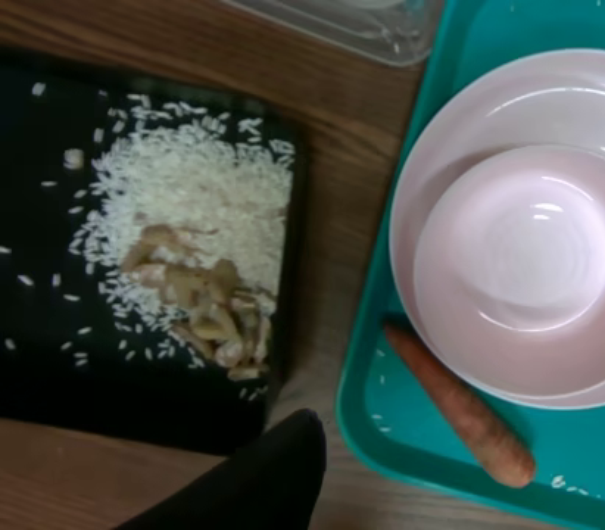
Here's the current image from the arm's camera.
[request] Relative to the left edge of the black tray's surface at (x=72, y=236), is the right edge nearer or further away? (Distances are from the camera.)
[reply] Nearer.
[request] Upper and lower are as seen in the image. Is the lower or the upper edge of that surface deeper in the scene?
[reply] Lower.
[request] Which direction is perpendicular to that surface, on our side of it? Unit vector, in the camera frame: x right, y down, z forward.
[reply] x=-0.34, y=0.22, z=-0.91
